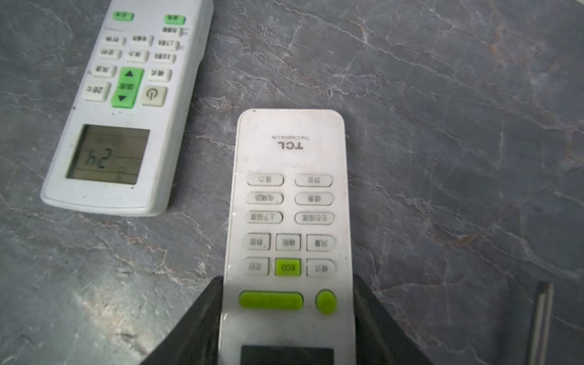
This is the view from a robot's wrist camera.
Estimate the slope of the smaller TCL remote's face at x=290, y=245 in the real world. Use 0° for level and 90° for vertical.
1°.
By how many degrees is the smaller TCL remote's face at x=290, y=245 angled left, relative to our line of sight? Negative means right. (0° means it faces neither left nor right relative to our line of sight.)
-1
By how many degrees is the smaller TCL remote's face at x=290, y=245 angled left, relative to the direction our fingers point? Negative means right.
1
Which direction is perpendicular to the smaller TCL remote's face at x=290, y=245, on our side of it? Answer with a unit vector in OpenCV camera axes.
x=0.02, y=-0.24, z=-0.97
